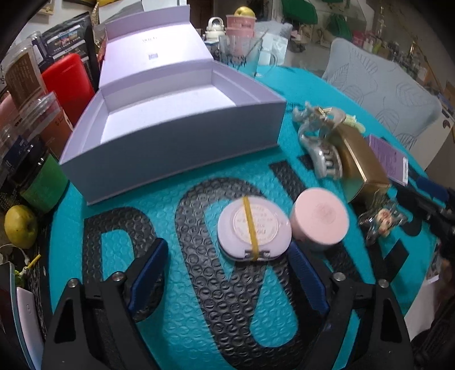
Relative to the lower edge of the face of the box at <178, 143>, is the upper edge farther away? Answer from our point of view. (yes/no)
No.
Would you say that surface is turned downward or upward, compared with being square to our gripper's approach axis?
Downward.
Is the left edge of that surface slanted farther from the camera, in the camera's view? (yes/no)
No.
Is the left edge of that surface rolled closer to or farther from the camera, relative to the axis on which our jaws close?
Closer to the camera.
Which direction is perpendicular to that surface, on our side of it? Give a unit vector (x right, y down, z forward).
[0.40, 0.70, -0.59]
